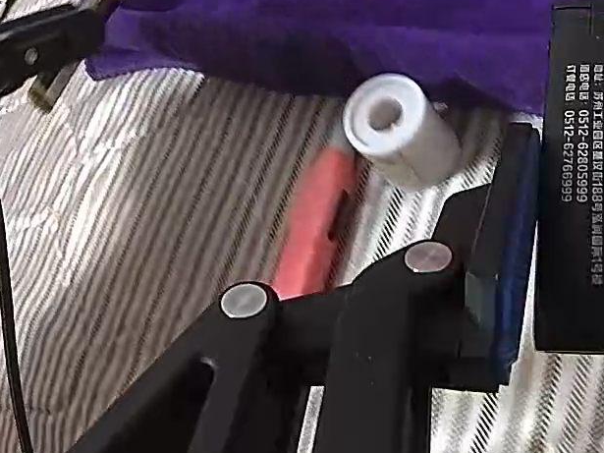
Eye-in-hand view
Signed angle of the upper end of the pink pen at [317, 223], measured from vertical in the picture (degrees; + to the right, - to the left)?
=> 16
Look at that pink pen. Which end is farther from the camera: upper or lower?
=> The upper end.
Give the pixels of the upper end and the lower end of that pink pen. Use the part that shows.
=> [341, 145] and [296, 302]
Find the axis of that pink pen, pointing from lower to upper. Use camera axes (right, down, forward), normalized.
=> x=0.31, y=-0.92, z=0.23
